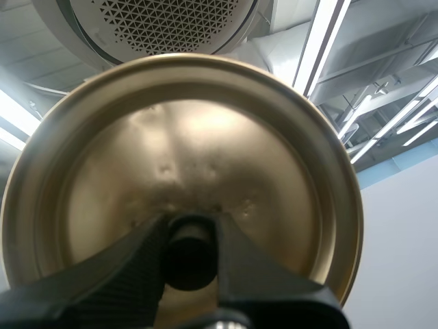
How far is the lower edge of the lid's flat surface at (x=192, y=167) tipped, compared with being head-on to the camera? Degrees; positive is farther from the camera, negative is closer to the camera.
8

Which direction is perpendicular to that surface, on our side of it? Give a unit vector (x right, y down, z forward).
x=-0.02, y=0.12, z=-0.99

